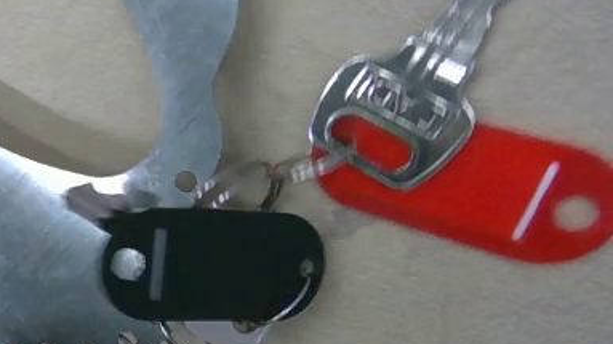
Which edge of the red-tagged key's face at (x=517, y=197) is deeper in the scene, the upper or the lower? lower
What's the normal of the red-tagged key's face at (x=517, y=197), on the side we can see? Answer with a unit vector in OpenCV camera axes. [-0.02, 0.18, -0.98]
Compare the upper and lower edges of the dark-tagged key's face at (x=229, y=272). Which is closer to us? upper
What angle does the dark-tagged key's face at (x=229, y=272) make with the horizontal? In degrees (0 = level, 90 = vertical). 21 degrees
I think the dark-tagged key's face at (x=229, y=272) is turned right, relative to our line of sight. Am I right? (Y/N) Y
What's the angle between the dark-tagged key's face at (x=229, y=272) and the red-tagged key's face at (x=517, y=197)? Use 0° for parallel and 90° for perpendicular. 16 degrees
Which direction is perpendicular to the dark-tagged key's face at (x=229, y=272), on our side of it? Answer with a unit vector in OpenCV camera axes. [0.25, 0.10, -0.96]
